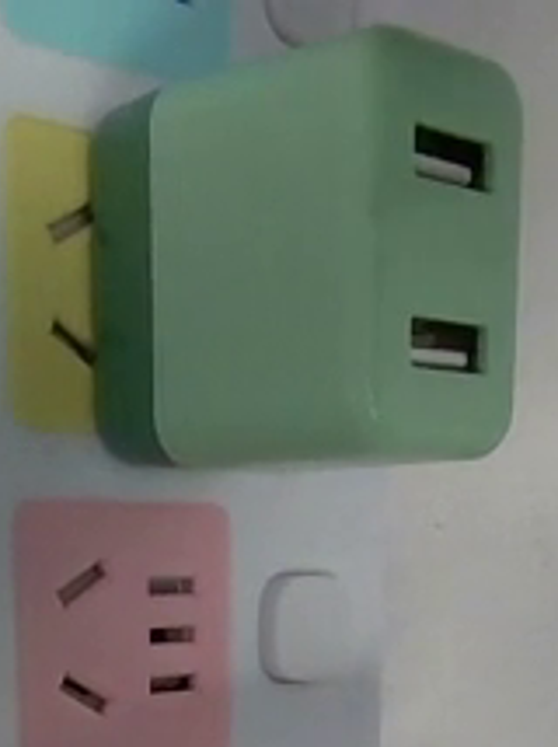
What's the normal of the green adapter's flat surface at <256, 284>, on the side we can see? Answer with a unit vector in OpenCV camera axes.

[-0.69, -0.09, -0.72]

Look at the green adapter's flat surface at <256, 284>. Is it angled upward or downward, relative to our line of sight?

Up

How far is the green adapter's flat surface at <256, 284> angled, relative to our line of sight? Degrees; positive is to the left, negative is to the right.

45

